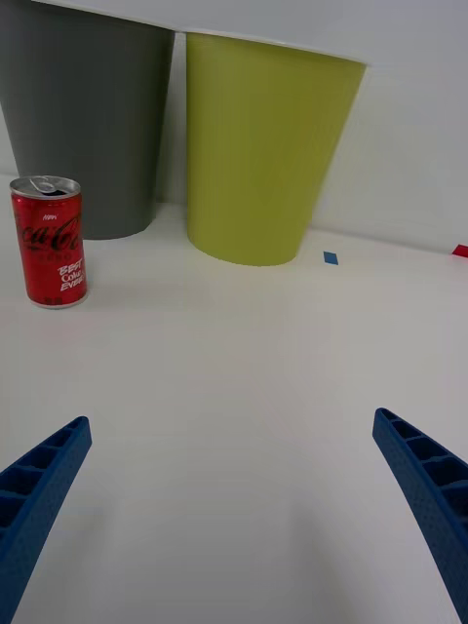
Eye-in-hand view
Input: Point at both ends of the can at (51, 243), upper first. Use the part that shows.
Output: (46, 175) and (56, 308)
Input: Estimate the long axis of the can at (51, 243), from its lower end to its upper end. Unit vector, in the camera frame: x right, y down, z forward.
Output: (0.18, -0.83, -0.53)
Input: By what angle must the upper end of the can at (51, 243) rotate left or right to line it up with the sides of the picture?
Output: Turn it 4° right
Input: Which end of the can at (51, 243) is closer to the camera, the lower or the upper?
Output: Upper
